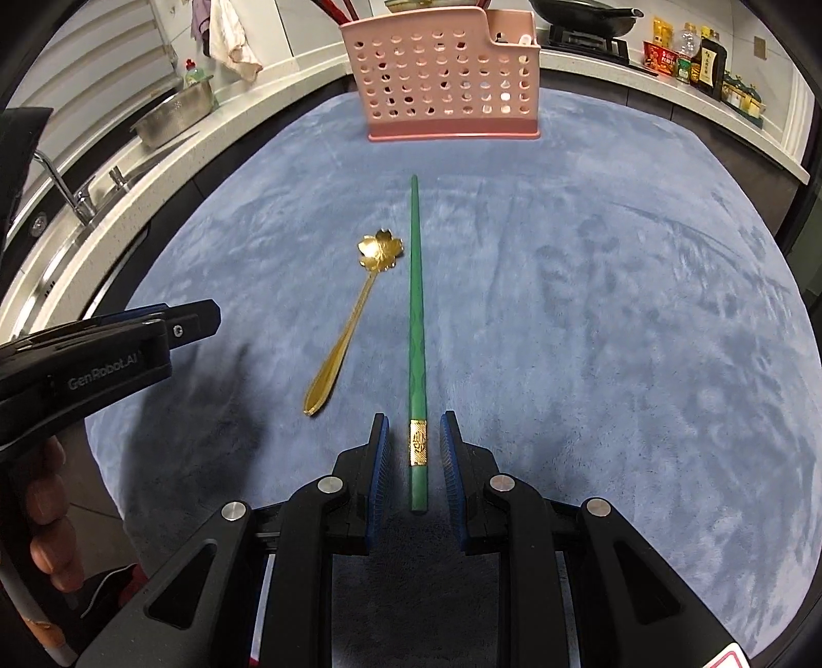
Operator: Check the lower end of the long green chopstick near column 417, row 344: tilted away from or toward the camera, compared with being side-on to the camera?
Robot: Toward
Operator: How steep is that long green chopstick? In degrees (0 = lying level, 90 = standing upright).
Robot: 1 degree
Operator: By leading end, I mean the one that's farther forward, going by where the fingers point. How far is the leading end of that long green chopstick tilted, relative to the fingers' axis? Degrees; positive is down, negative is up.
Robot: -44
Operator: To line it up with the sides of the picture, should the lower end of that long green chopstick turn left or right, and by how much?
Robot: Turn it 1 degree left
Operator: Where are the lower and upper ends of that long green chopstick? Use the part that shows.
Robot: column 418, row 513 and column 414, row 174
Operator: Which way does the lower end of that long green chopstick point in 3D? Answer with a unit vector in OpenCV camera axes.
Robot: [0.00, 0.84, -0.55]
